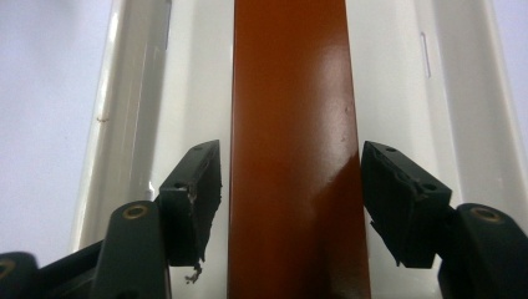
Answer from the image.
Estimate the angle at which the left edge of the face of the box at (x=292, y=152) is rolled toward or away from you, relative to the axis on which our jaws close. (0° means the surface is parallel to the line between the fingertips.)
3° toward me.
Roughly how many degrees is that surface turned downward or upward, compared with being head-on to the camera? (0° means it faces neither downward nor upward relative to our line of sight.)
10° upward.
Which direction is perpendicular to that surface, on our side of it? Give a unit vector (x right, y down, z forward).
[0.06, -0.19, -0.98]
